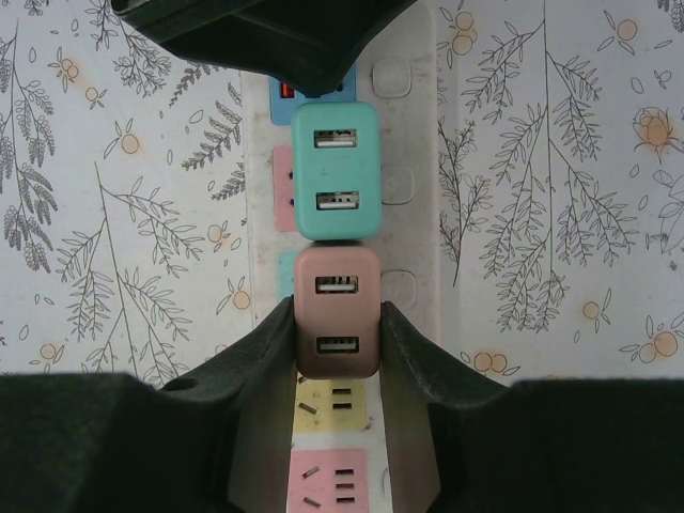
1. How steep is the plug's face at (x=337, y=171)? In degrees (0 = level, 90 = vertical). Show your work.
Normal (right, down, forward): [0.10, 0.07, -0.99]
Up: [0.02, 0.08, -1.00]
Result: 5°
